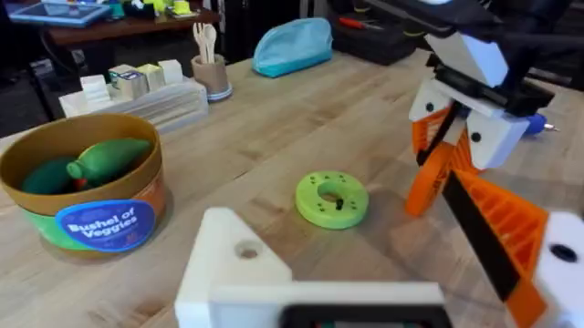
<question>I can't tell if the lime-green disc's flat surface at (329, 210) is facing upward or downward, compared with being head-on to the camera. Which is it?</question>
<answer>upward</answer>
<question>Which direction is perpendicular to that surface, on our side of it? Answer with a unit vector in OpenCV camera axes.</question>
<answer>(0.06, -0.79, -0.62)</answer>
